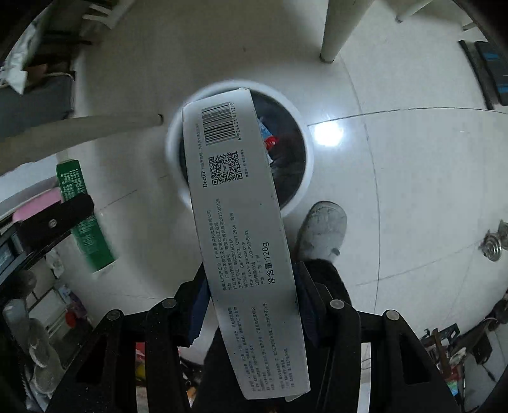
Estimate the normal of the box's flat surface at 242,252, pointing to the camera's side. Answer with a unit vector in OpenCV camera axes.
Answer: [-0.08, -0.12, -0.99]
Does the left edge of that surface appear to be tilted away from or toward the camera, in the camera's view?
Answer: away
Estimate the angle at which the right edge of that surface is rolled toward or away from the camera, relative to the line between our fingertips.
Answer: toward by 5 deg
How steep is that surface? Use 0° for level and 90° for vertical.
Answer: 28 deg
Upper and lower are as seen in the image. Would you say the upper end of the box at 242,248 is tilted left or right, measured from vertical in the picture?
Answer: left
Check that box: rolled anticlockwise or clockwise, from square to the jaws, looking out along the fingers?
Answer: anticlockwise
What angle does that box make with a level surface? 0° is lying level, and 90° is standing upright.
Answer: 25 deg
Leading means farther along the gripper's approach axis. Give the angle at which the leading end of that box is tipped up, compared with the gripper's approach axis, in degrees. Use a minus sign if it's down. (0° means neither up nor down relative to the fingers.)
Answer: 70
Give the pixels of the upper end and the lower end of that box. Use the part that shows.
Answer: 214,92 and 278,399
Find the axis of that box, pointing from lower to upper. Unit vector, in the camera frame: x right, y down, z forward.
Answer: [-0.20, -0.97, 0.14]
